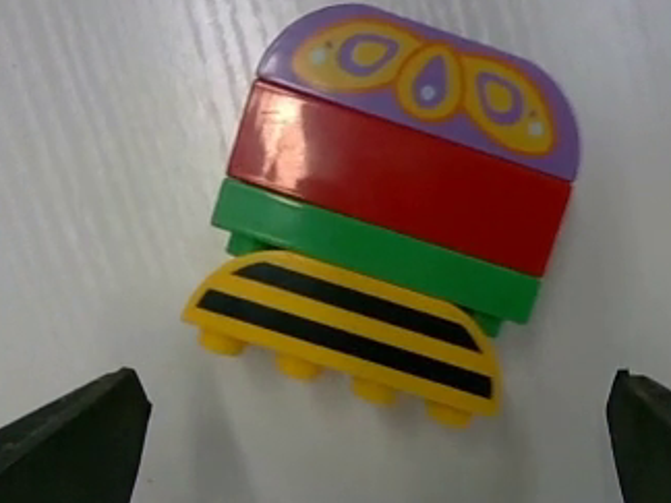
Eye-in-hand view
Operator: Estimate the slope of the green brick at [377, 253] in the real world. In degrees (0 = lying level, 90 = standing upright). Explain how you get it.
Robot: Ends: right [534, 304]; left [217, 200]
Axis, left to right (right, down, forward): (0.95, 0.31, -0.03)
Up: (-0.05, 0.04, -1.00)
Result: 0 degrees.
